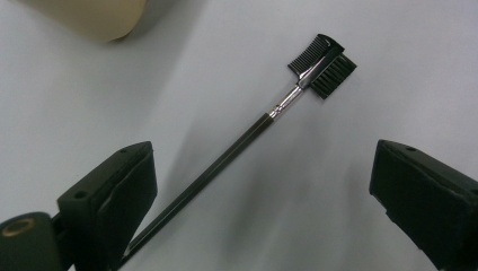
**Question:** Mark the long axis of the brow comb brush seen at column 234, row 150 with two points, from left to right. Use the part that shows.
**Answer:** column 118, row 260 and column 343, row 48

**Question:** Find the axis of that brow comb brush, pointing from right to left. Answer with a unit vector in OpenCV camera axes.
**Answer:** x=-0.73, y=0.69, z=0.01

